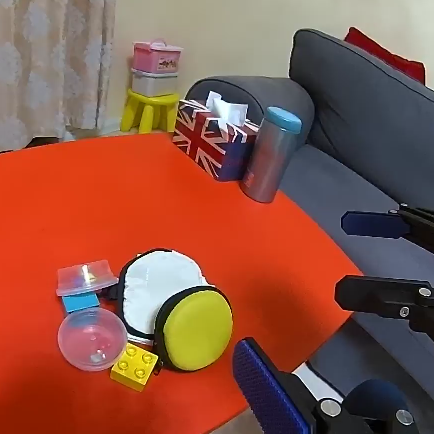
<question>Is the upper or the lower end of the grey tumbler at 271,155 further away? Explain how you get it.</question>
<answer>Ends: lower 253,199; upper 286,110
Axis, upper to lower (right, down, forward): [-0.30, 0.77, 0.56]
Result: lower</answer>
